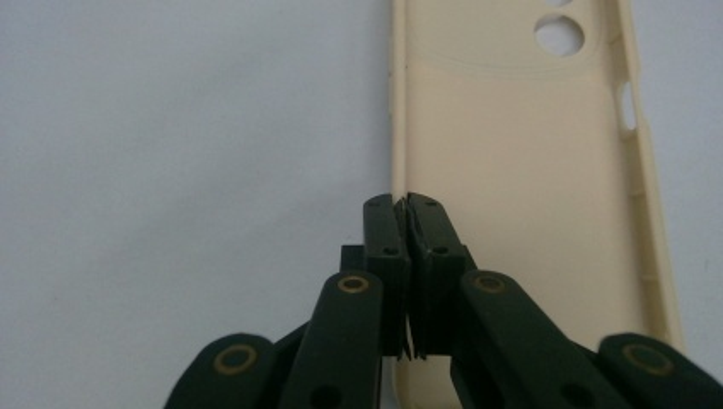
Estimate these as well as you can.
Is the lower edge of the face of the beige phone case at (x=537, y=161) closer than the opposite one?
Yes

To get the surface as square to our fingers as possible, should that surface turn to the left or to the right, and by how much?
0°

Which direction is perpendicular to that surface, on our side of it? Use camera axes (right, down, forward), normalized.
(0.00, -0.21, -0.98)

